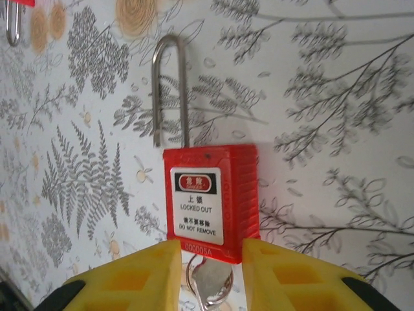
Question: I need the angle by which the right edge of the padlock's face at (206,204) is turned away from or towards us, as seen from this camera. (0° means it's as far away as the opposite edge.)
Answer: Towards us by 38°

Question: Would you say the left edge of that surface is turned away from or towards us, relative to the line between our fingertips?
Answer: Away from us

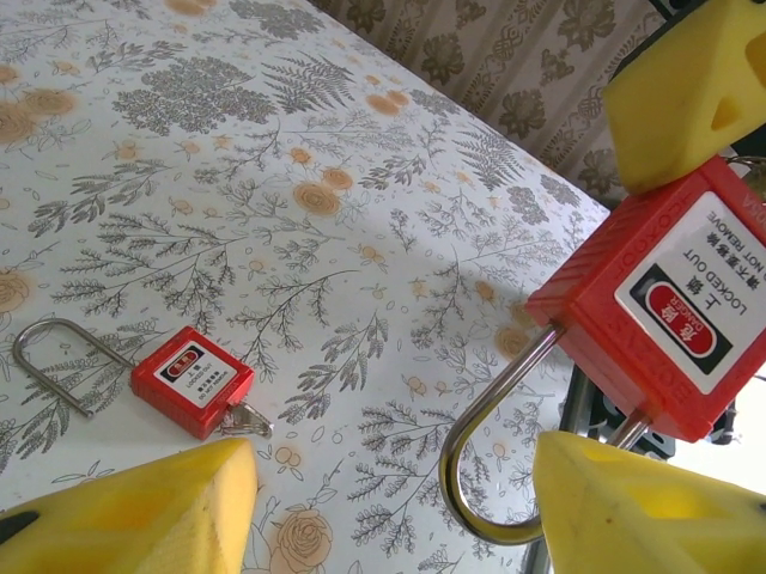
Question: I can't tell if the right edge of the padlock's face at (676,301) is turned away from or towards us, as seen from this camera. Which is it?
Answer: Away from us

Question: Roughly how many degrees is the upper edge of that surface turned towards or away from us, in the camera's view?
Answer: Away from us by 2°

